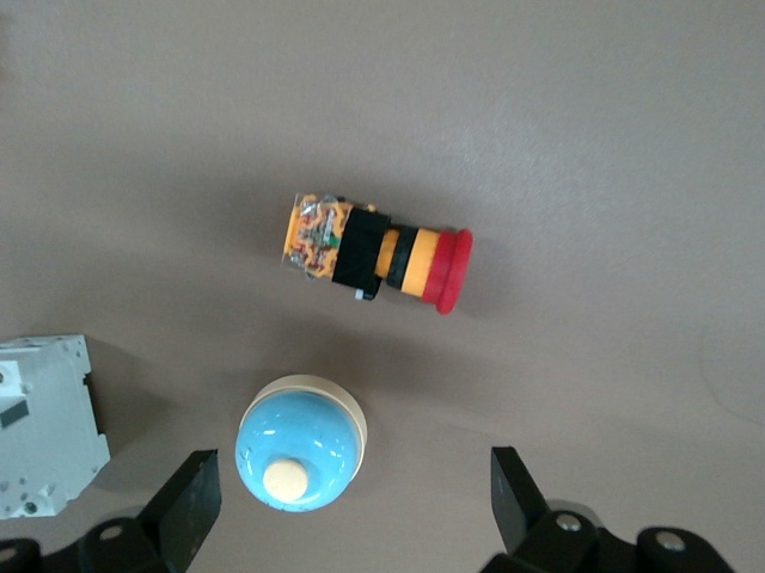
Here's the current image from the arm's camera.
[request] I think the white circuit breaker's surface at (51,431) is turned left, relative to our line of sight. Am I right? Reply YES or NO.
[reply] NO
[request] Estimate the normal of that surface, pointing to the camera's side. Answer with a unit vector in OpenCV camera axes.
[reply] [1.00, -0.06, -0.04]
